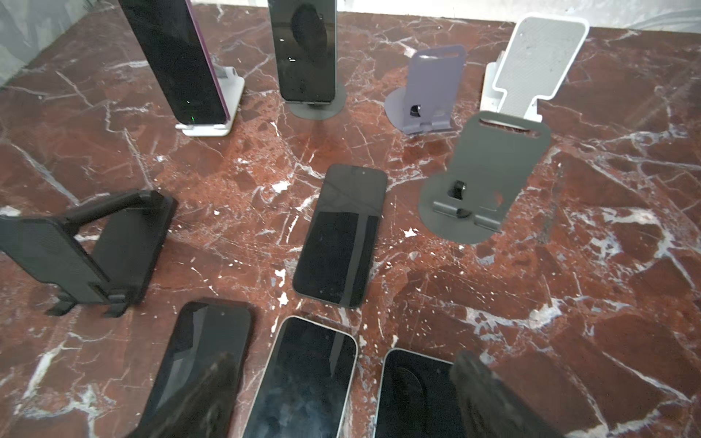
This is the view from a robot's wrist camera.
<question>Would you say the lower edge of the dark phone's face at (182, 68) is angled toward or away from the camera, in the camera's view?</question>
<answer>away</answer>
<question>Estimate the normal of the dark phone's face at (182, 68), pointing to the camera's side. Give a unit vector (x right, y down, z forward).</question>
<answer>(-0.04, 0.71, -0.70)</answer>
